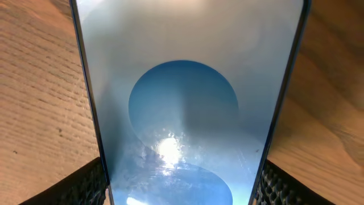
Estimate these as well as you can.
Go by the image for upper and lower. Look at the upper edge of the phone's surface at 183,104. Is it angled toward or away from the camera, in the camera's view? Toward
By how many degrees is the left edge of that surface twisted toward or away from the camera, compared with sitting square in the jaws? 2 deg away
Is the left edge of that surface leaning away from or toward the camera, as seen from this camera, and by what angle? 2 deg away
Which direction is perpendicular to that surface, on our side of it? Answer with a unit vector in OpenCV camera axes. (-0.04, 0.37, -0.93)
